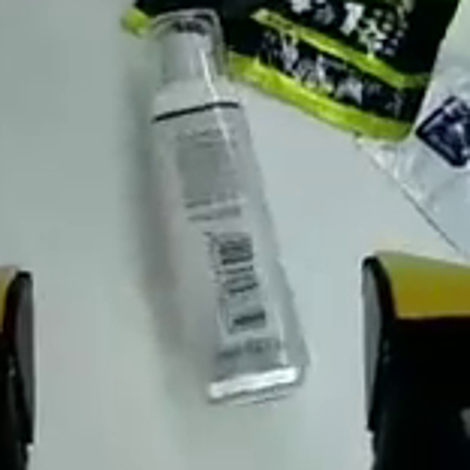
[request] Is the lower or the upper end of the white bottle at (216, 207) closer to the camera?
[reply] Lower
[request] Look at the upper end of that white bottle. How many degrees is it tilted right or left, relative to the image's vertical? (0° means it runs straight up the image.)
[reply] Left by 11°
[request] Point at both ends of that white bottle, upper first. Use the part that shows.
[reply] (179, 12) and (254, 399)
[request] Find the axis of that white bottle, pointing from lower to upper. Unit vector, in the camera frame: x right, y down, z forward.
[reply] x=-0.18, y=-0.90, z=0.40
